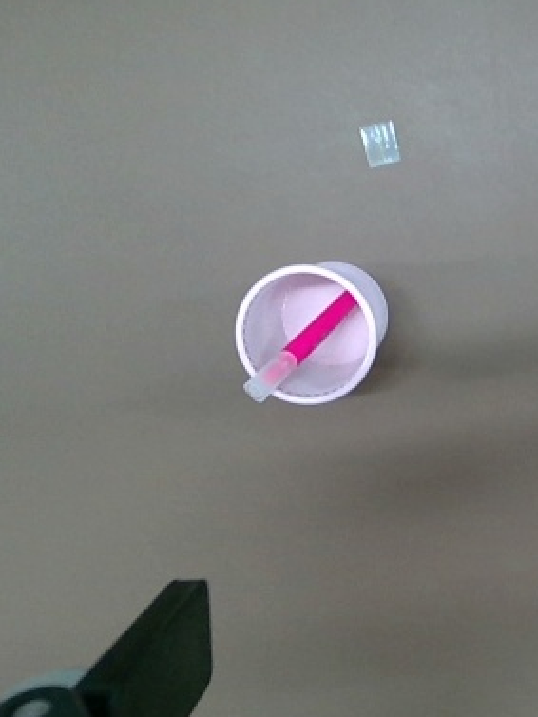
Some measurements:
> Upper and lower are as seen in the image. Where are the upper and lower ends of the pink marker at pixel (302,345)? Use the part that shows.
(352,295) and (251,397)
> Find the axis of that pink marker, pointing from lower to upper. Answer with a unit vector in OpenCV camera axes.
[0.65, -0.66, 0.38]
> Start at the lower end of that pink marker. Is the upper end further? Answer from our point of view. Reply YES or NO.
YES
